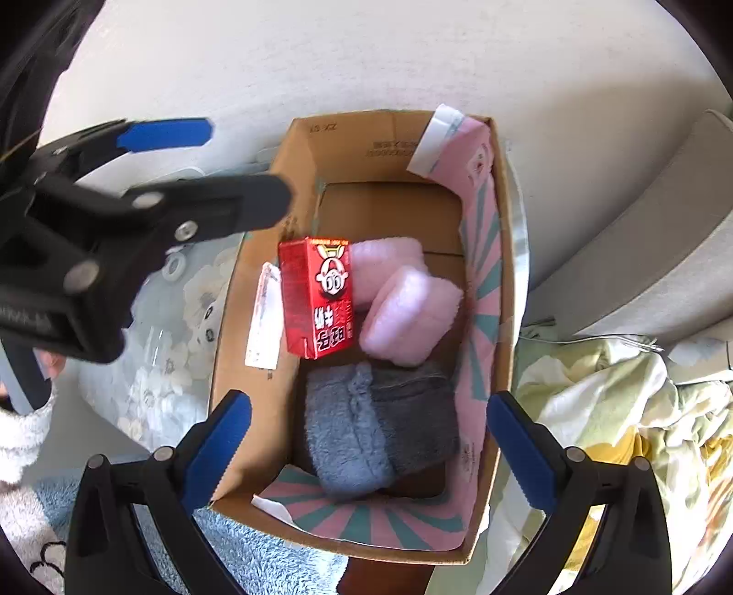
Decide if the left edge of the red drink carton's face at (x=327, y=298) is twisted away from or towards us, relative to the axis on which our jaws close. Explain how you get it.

Normal (right, down, forward): (0.80, 0.01, -0.60)
Line between the fingertips: (1.00, 0.00, 0.00)
Result: towards us

